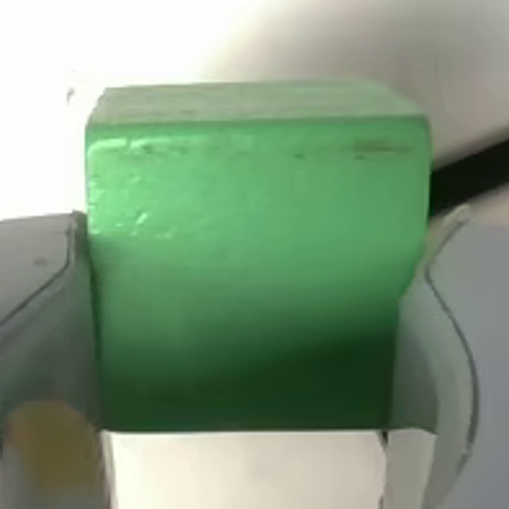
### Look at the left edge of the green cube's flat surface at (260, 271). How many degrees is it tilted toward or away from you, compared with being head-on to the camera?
1 degree toward me

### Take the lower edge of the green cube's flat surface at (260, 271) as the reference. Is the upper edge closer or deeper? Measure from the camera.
closer

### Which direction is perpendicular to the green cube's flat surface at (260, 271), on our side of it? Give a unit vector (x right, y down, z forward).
(0.02, 0.26, -0.97)

